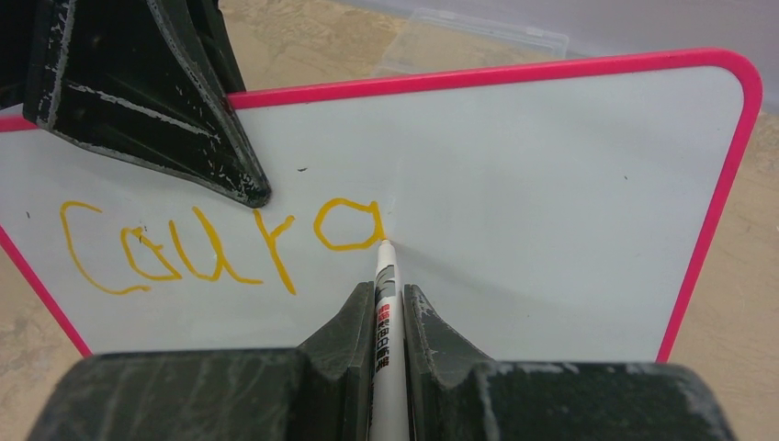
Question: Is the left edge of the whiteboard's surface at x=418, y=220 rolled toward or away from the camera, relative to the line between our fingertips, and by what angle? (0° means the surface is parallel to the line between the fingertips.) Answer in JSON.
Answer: {"direction": "away", "degrees": 2}

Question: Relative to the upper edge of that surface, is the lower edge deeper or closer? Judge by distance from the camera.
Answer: Deeper

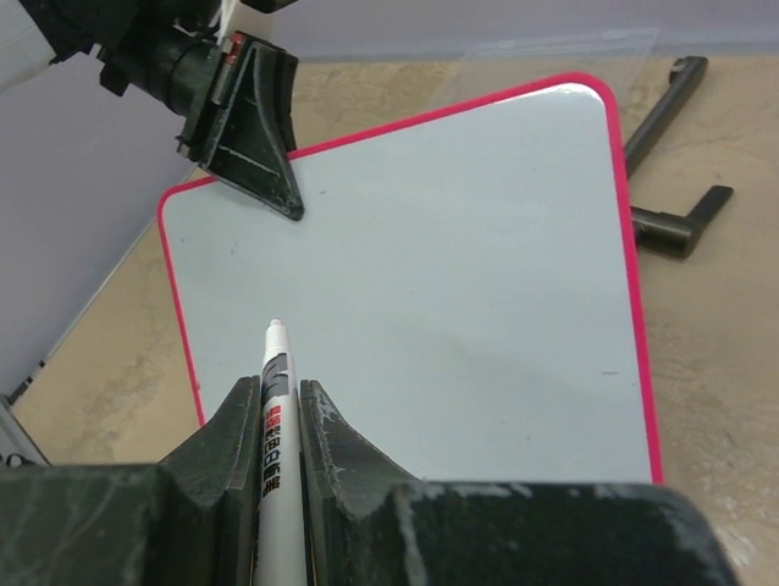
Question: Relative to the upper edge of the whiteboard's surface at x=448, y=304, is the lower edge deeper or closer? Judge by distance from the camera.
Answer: Deeper

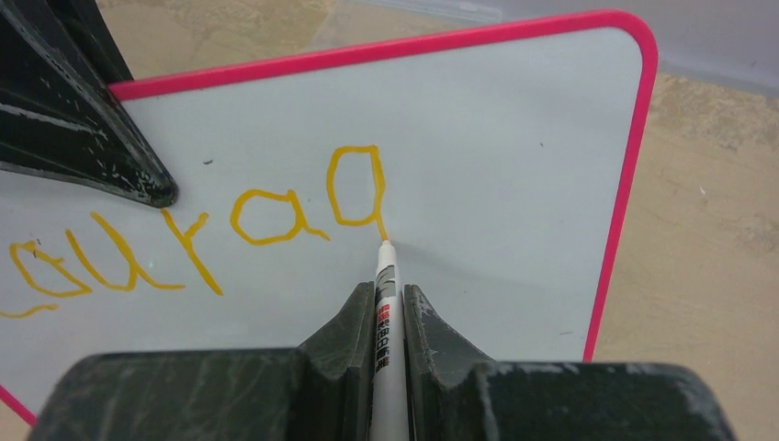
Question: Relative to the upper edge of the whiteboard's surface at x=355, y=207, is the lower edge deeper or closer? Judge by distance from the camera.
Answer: Deeper

